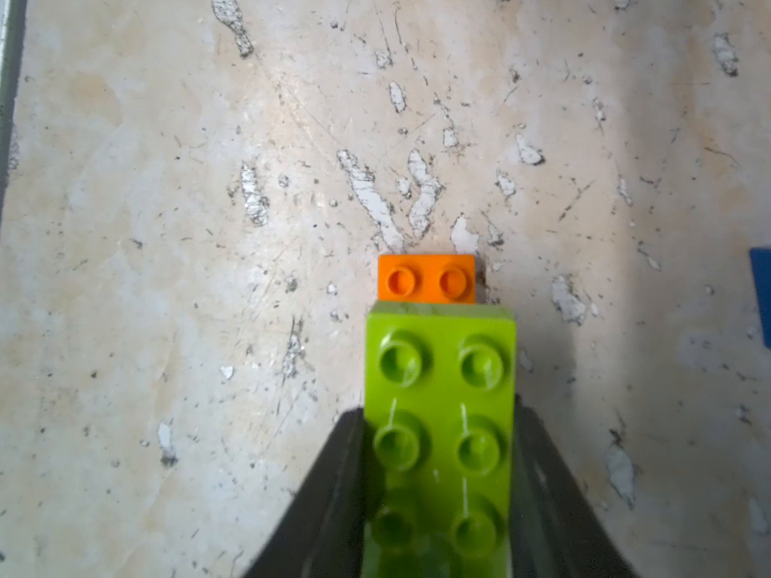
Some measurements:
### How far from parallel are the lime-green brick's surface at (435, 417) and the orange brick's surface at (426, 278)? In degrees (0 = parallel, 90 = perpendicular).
2°.

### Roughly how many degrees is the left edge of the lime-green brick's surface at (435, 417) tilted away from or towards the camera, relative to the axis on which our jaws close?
Away by 4°.

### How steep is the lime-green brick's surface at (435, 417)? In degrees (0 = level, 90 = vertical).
3°.

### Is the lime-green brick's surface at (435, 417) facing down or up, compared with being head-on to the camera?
Down.

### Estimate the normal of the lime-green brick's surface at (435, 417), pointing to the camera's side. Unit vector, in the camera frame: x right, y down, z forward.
x=-0.16, y=0.11, z=-0.98

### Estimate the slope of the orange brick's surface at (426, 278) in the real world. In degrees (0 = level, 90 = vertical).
3°.

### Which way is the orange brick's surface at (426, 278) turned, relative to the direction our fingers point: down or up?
Up.

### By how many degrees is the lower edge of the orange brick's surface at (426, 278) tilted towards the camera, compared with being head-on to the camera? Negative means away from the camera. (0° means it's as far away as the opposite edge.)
-3

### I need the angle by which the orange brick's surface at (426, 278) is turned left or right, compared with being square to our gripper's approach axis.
Left by 5°.

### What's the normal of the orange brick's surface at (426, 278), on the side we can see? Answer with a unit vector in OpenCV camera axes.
x=-0.16, y=0.07, z=-0.98

